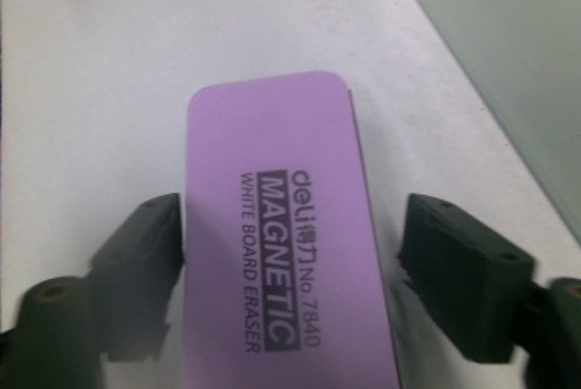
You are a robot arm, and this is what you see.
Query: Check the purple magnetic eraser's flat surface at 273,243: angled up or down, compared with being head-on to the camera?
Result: Up.
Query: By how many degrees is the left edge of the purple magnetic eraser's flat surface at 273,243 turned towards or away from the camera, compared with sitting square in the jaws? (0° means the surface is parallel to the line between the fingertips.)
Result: 10 degrees away from the camera.
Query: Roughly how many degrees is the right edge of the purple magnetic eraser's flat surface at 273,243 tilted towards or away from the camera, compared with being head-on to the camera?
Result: 7 degrees towards the camera.
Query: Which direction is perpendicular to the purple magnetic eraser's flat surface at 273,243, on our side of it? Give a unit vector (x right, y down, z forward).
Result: [-0.08, -0.36, -0.93]
